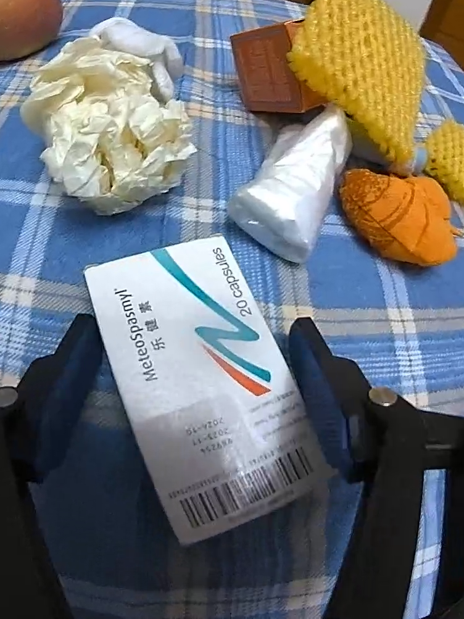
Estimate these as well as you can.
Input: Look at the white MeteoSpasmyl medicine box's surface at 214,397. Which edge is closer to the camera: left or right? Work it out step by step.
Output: Normal (right, down, forward): x=0.19, y=-0.30, z=-0.94
Result: the left edge
